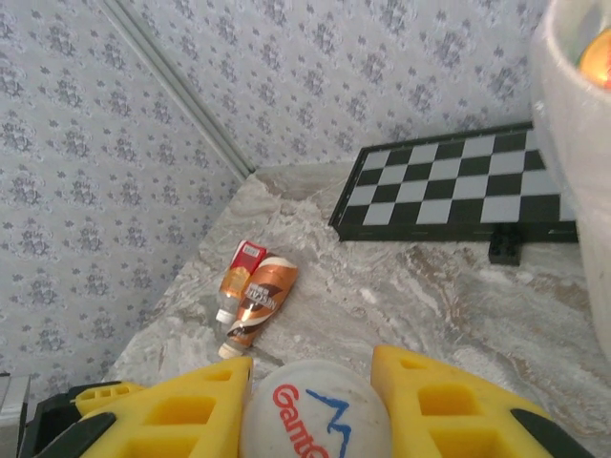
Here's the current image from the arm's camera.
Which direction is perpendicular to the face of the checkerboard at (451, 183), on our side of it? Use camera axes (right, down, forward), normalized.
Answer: (-0.48, -0.63, -0.62)
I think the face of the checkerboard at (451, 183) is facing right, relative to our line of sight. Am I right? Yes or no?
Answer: no
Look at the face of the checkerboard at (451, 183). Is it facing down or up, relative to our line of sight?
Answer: up
